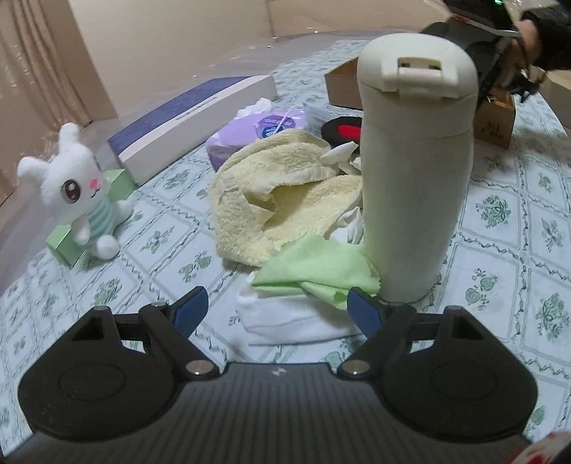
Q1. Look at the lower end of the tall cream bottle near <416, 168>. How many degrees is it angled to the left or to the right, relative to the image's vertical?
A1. To the left by 3°.

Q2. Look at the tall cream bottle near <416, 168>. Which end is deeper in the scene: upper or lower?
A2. The lower end.

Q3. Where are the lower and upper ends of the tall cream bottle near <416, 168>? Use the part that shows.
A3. <396, 303> and <411, 33>

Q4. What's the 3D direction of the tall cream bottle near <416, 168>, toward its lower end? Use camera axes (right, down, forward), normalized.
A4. [0.23, 0.70, 0.68]

